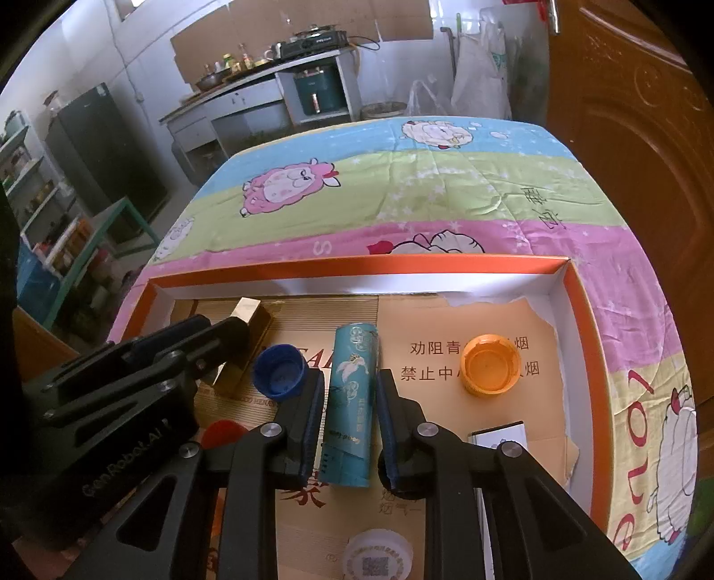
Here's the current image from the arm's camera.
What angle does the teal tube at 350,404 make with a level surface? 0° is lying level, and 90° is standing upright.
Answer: 1 deg.
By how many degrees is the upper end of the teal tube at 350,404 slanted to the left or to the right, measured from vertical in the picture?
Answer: 4 deg to the right.
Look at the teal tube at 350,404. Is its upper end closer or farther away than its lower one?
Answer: Farther away.
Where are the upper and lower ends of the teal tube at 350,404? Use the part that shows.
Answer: 355,321 and 344,486
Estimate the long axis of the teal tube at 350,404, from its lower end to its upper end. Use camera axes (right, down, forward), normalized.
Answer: [0.05, -0.78, 0.63]
